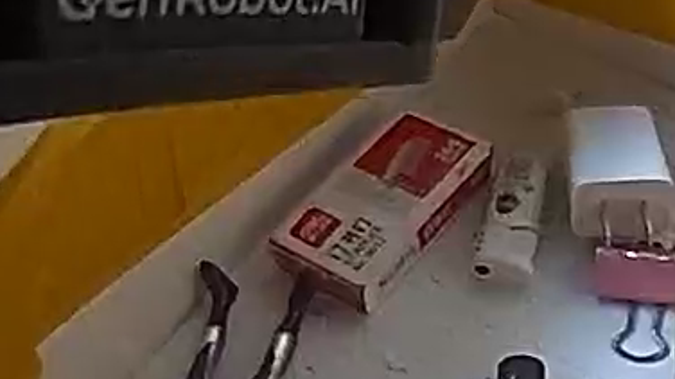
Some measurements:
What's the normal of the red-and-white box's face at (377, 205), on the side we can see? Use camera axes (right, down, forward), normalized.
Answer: (-0.13, -0.65, -0.74)
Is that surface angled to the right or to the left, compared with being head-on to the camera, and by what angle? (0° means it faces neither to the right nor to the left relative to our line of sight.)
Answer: left by 7°
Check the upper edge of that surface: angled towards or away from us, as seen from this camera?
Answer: away
